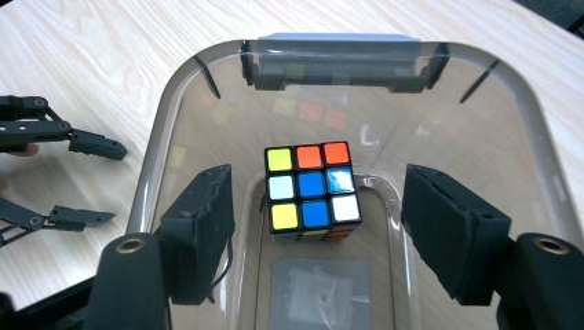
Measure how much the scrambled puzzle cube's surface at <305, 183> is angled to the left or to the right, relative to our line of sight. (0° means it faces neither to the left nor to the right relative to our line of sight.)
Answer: 4° right.
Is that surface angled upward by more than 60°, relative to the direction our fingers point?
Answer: No.
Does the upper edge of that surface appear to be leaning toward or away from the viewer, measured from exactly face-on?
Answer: Away.
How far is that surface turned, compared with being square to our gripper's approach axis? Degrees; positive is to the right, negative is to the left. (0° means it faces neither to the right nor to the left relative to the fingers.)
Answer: 1
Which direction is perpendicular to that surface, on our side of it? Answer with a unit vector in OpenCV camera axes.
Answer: x=0.03, y=-0.37, z=-0.93
